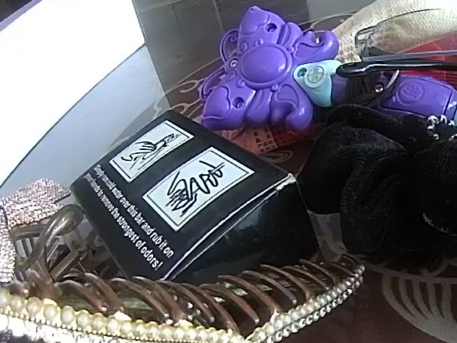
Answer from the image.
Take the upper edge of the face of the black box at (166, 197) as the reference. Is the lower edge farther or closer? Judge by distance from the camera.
Closer.
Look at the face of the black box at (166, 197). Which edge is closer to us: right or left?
Right.
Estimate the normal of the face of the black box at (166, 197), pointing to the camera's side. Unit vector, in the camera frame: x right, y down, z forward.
x=-0.33, y=-0.79, z=-0.51
